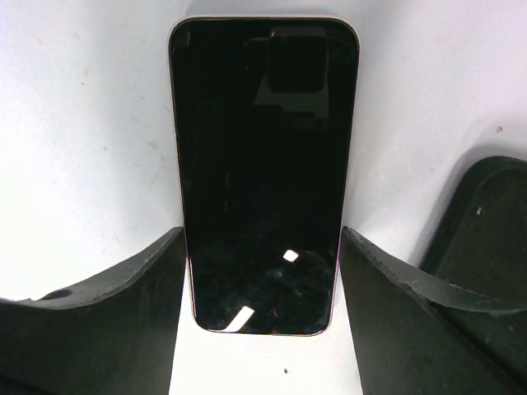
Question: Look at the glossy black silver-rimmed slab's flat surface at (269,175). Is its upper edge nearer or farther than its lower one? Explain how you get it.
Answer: Normal (right, down, forward): x=-0.04, y=0.36, z=-0.93
Result: nearer

